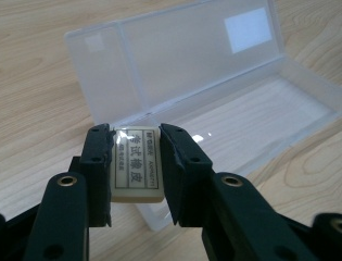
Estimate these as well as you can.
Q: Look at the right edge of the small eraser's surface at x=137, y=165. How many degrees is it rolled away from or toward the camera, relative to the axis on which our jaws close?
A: 0°
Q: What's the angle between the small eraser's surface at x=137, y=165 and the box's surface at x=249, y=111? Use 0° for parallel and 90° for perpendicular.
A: 3°
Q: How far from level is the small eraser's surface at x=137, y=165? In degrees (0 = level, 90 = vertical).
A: 3°
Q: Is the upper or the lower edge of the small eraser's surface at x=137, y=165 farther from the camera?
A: The upper edge
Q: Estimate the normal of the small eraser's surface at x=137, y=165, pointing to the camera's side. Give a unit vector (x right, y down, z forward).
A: (0.19, -0.59, -0.79)
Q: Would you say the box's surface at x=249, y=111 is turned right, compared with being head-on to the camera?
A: Yep
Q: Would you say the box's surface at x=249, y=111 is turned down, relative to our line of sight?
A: Nope
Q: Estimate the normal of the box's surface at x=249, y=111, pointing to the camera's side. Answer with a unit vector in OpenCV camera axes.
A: (0.23, -0.60, -0.76)
